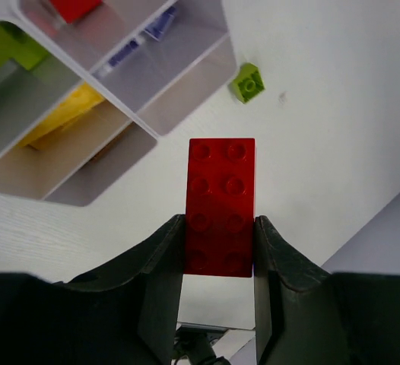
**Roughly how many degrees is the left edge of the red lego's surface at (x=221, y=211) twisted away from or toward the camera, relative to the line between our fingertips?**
away by 1°

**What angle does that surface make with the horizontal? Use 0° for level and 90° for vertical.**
54°

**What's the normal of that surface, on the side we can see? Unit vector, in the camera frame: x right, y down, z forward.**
(-0.11, -0.10, -0.99)

